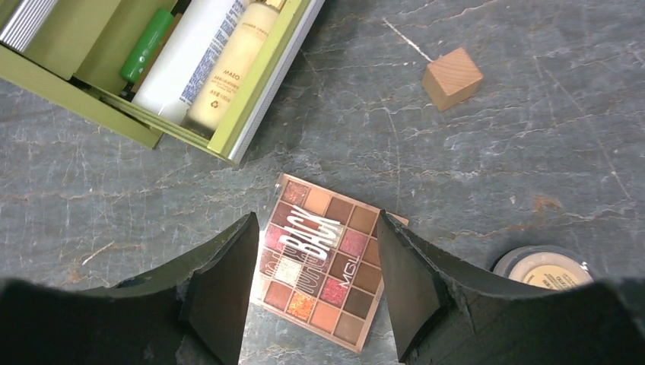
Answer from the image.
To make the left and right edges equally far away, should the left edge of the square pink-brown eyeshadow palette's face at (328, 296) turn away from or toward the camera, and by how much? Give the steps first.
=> Normal (right, down, forward): x=-0.15, y=-0.20, z=-0.97
Result: Turn it toward the camera by 8 degrees.
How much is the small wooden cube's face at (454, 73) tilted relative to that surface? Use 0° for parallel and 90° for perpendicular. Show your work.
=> Normal (right, down, forward): x=-0.16, y=-0.20, z=-0.97
Other normal: x=-0.15, y=-0.20, z=-0.97
Result: 0 degrees.
